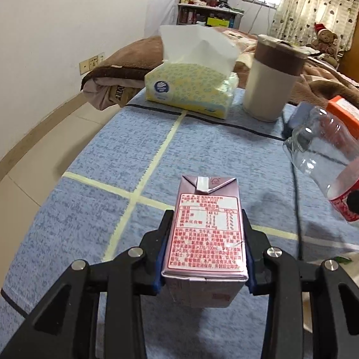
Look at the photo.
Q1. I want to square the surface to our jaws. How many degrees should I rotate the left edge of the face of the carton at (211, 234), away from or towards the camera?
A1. Turn it 2 degrees away from the camera.

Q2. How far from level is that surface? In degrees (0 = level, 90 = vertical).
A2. 12 degrees.

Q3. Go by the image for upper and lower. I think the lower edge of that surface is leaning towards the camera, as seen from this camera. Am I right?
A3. Yes.

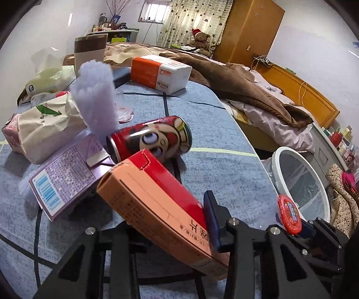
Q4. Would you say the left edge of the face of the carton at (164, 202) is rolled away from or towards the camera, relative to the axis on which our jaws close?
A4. Towards.

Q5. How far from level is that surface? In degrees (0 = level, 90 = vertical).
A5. 34 degrees.

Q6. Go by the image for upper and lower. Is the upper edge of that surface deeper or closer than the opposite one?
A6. Deeper.

